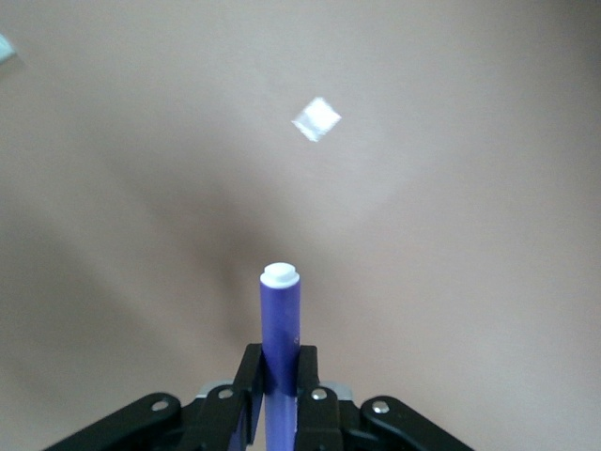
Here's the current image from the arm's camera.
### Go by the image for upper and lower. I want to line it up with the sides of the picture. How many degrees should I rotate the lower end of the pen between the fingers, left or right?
turn it left by 1°

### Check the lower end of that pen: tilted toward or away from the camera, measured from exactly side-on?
away from the camera

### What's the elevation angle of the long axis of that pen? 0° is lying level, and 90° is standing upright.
2°

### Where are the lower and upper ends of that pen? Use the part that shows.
(281,450) and (279,262)

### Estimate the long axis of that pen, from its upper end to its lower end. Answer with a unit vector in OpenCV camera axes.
[-0.01, 0.97, 0.25]

